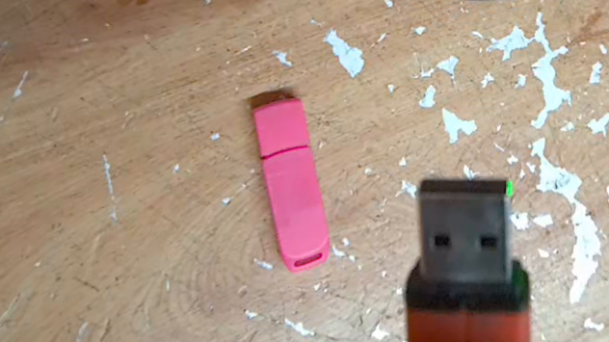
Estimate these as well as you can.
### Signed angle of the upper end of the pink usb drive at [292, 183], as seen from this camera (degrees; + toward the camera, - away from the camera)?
5

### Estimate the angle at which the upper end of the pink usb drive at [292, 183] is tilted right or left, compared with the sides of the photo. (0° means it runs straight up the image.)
11 deg left

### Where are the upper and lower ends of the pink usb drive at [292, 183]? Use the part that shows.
[276, 101] and [308, 268]

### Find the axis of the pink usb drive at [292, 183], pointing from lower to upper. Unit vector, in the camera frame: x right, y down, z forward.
x=-0.22, y=-0.97, z=-0.07

